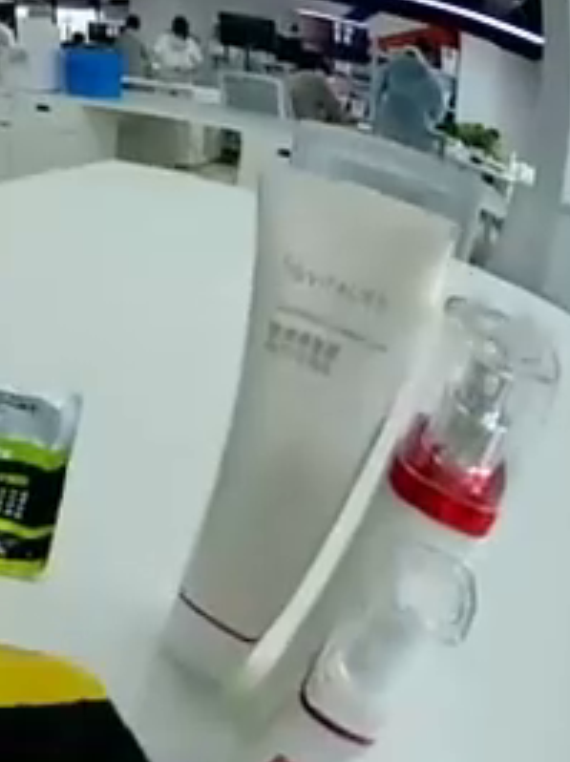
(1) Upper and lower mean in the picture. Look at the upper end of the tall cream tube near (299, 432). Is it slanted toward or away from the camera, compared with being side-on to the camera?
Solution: Toward.
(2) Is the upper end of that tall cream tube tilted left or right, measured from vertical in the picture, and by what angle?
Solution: Right by 17 degrees.
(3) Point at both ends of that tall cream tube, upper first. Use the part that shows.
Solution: (352, 181) and (199, 669)
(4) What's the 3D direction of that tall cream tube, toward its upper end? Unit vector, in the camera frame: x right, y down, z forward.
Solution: (0.25, -0.89, -0.37)
